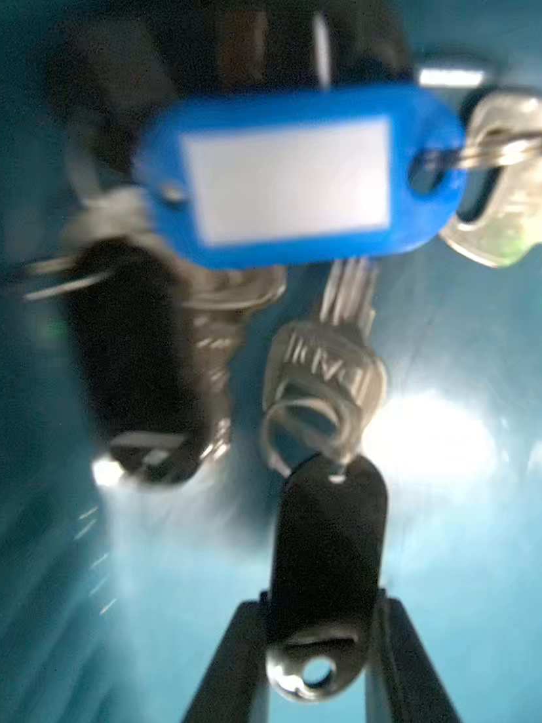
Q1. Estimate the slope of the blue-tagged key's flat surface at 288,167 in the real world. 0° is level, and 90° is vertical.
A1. 10°

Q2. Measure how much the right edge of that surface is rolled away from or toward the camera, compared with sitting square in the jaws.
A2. Away by 3°

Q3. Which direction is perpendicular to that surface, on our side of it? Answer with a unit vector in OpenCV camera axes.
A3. x=-0.02, y=0.24, z=-0.97

